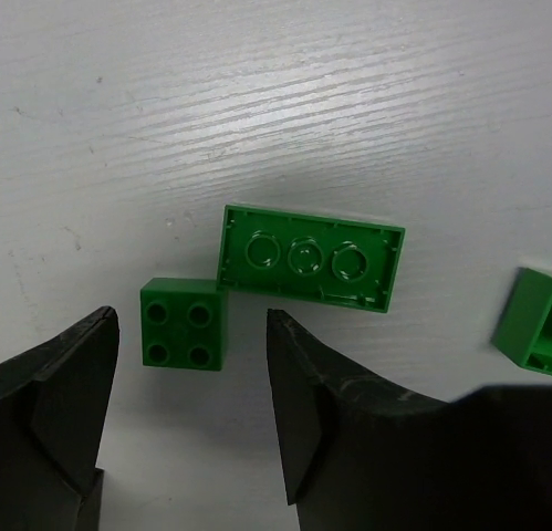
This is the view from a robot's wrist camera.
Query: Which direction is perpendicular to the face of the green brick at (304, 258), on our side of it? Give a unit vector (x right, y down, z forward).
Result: [-0.02, 0.30, -0.95]
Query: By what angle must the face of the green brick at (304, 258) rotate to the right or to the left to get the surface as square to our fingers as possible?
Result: Turn it right by 11°
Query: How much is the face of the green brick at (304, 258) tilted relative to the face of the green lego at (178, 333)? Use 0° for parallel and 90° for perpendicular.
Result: 5°
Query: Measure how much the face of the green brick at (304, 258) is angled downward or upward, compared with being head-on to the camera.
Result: Down by 16°
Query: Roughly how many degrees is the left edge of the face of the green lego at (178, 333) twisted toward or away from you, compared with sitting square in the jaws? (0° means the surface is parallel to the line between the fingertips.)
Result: Away by 8°
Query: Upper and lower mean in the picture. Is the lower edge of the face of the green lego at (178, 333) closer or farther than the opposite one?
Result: Farther
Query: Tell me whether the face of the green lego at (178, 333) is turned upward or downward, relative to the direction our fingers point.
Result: Up
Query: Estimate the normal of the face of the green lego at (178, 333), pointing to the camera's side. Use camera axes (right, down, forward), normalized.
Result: [0.01, 0.22, -0.97]
